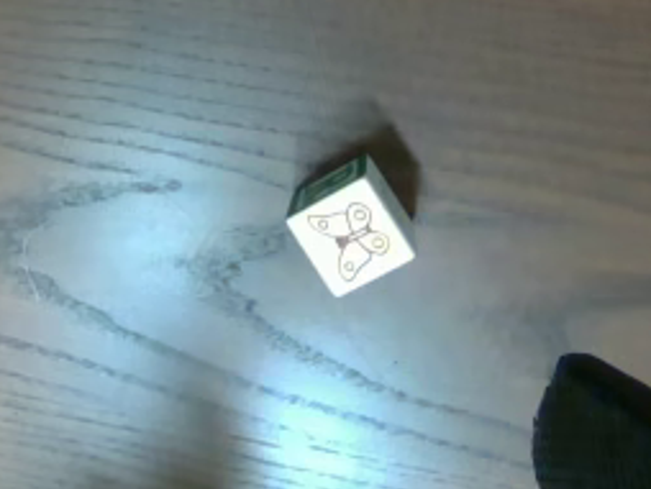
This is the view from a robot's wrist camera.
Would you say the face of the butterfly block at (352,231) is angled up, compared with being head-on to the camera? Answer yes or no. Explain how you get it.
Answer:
Normal (right, down, forward): x=-0.08, y=0.38, z=-0.92
Result: No
